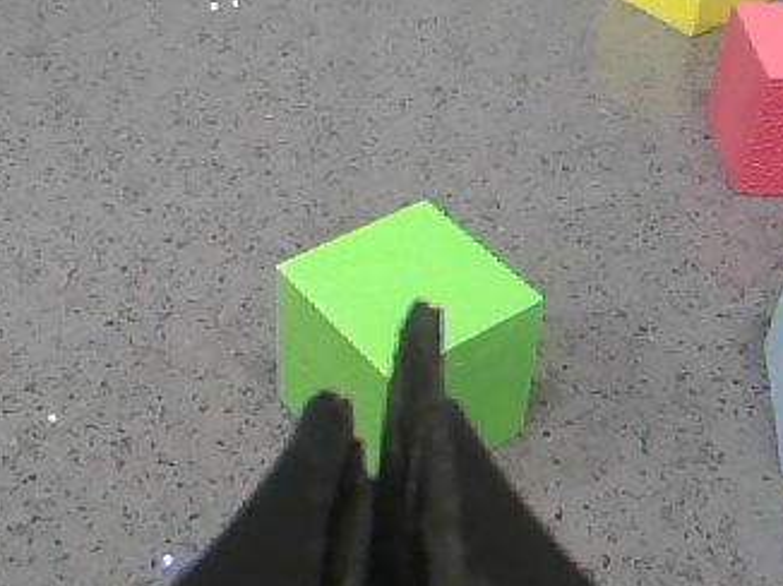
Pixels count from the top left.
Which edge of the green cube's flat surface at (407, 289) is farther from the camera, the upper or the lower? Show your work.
Normal (right, down, forward): (0.04, -0.73, -0.68)
Result: Upper.
